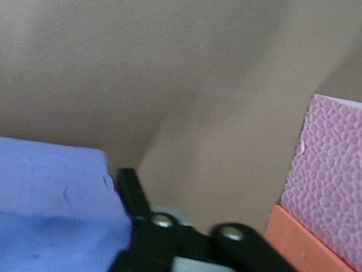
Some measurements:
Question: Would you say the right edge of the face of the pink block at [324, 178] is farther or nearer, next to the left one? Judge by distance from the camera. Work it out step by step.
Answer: Normal (right, down, forward): (-0.89, -0.18, -0.42)
Result: nearer

